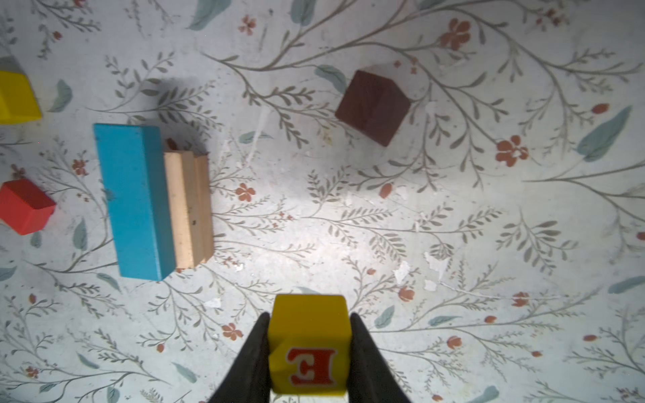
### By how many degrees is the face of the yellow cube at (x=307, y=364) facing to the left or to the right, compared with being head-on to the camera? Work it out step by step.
Normal (right, down, forward): (0.06, 0.33, -0.94)
Result: 1° right

